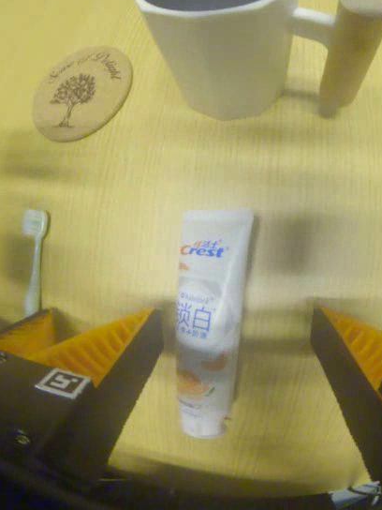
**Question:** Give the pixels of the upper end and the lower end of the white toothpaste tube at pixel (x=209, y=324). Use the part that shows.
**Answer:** (x=218, y=207) and (x=203, y=438)

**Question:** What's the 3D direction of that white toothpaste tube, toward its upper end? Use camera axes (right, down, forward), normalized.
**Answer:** [0.08, -1.00, 0.01]

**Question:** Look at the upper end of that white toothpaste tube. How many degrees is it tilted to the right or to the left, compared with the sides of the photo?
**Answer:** Right by 4 degrees

